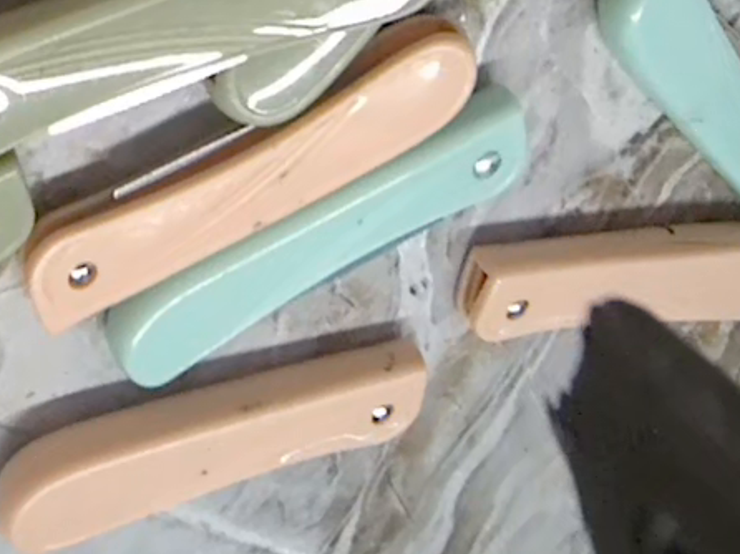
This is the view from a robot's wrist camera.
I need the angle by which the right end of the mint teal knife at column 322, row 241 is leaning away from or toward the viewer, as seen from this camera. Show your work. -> Ends: right column 534, row 124; left column 112, row 357
Axis, left to right (right, down, forward): x=0.85, y=-0.46, z=0.26
Result: 15° away
